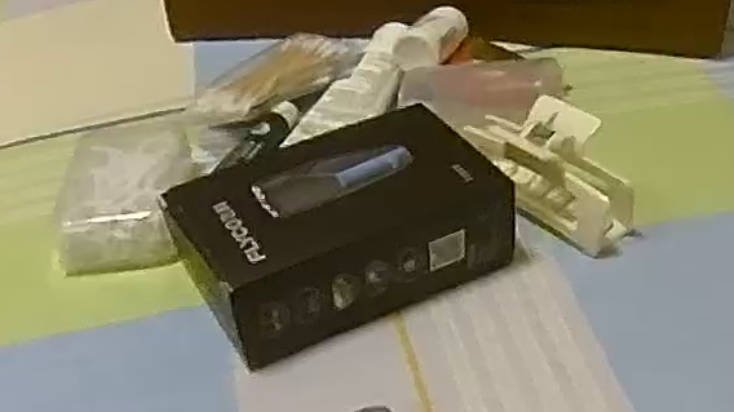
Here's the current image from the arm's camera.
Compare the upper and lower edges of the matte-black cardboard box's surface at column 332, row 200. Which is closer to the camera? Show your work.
Normal (right, down, forward): x=-0.05, y=-0.79, z=-0.62
Result: lower
